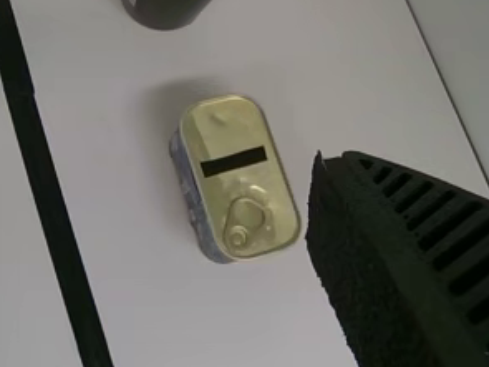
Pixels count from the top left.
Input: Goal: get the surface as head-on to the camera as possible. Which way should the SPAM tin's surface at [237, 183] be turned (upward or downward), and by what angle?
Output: turn it 13° downward
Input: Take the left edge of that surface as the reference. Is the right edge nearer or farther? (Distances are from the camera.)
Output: farther
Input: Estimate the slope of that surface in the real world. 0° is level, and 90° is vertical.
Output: 2°
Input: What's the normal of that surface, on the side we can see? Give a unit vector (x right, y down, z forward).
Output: (0.28, -0.22, -0.93)
